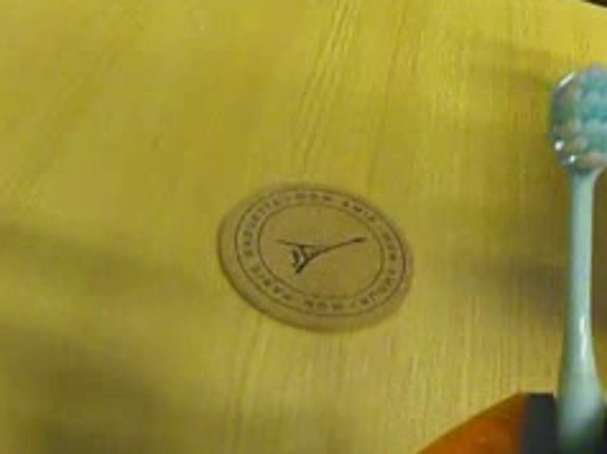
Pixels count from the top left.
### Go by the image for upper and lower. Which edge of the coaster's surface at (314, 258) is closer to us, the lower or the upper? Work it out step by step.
Normal (right, down, forward): (0.19, -0.60, -0.77)
Result: Lower

